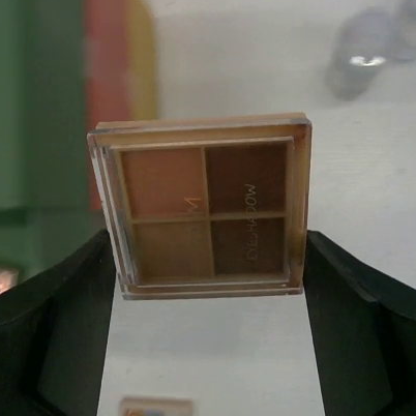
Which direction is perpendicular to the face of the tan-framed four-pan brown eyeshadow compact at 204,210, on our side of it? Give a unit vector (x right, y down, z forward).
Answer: x=-0.05, y=0.58, z=-0.81
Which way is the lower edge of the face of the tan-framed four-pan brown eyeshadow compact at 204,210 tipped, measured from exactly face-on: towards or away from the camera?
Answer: away from the camera
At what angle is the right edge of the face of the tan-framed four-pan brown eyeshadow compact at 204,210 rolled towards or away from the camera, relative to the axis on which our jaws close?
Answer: 3 degrees towards the camera
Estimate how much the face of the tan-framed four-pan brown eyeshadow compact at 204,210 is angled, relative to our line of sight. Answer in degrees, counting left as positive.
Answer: 4
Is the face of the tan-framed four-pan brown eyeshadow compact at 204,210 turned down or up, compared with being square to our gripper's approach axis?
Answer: up
